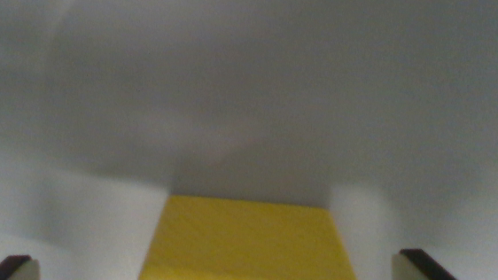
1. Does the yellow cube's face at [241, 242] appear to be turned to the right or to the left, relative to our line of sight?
right
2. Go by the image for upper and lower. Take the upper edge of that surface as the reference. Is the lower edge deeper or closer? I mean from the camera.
closer
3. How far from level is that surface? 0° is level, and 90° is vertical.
88°
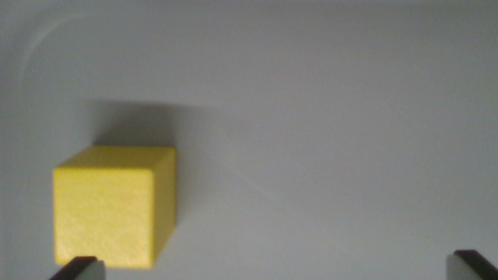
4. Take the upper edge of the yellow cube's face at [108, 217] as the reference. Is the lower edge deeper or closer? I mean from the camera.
deeper
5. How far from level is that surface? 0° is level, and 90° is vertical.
2°
